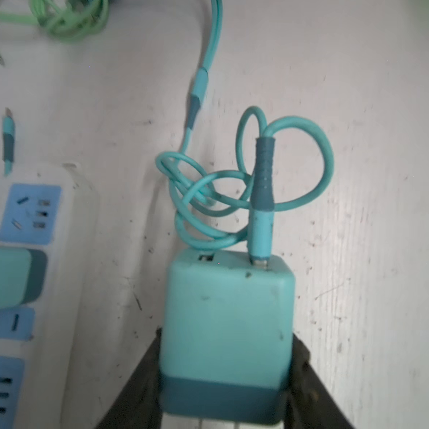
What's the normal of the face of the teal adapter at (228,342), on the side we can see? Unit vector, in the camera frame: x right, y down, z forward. x=-0.07, y=0.05, z=-1.00
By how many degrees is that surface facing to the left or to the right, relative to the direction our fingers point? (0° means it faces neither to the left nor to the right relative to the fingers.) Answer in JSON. {"direction": "left", "degrees": 3}
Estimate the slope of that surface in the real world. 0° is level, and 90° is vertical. 14 degrees
